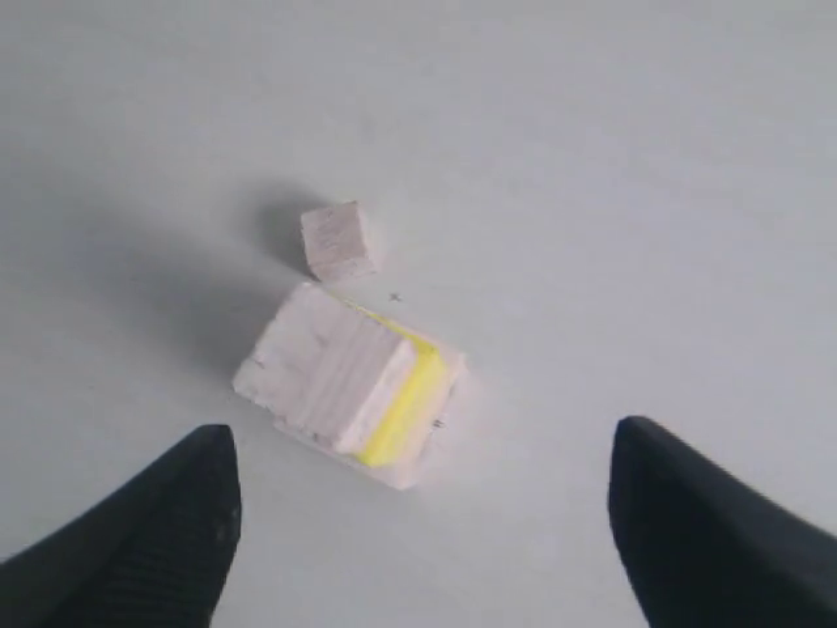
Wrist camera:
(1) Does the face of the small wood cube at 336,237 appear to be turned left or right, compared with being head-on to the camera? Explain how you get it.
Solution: Normal (right, down, forward): (-0.11, -0.18, -0.98)
Result: left
